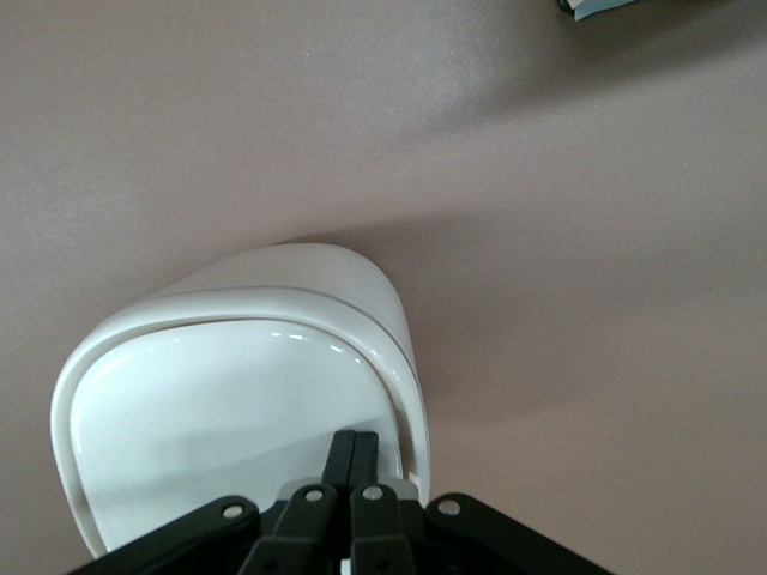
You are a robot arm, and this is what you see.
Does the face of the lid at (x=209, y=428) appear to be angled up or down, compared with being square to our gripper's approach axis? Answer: Down.
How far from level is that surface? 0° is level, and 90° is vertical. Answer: 1 degree.
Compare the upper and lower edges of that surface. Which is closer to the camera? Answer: Upper.
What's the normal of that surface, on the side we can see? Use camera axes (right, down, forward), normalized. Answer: x=-0.02, y=0.31, z=-0.95
